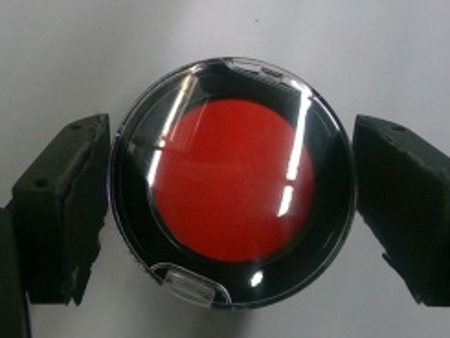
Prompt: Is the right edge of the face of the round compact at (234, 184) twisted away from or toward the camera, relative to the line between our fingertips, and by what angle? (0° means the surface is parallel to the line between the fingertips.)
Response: 0°

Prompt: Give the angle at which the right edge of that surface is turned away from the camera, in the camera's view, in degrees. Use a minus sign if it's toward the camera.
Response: 5

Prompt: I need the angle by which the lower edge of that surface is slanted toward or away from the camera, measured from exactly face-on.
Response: 5° toward the camera

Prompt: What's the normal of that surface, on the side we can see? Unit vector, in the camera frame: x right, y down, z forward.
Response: (0.07, -0.12, -0.99)

